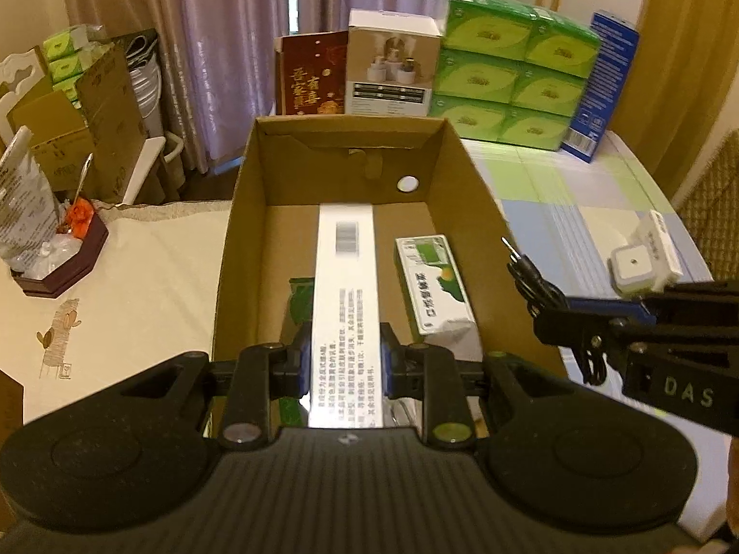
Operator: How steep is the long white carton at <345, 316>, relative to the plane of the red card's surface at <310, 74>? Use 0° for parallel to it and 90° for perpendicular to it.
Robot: 72°.
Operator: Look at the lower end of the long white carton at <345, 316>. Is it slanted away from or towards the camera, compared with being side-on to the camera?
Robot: Towards.
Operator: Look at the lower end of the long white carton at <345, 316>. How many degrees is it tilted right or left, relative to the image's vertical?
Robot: 0°.
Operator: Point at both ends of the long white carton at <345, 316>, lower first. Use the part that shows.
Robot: <346, 428> and <344, 203>
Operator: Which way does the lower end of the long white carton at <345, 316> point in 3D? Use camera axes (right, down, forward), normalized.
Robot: x=0.04, y=0.86, z=-0.51
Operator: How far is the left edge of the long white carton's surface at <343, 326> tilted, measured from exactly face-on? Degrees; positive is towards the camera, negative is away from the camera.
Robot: 3
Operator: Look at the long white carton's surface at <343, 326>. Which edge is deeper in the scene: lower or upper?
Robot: Upper.
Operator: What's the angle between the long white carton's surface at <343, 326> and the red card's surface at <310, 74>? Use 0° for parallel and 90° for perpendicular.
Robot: 88°.
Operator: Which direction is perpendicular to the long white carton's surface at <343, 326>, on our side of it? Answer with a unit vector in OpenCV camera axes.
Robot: x=0.10, y=-0.51, z=-0.85
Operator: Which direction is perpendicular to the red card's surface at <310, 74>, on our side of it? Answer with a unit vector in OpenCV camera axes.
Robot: x=0.35, y=0.80, z=-0.48
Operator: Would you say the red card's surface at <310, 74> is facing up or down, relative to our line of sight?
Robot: Down.
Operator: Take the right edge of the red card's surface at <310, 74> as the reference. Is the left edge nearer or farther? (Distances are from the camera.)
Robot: Nearer.
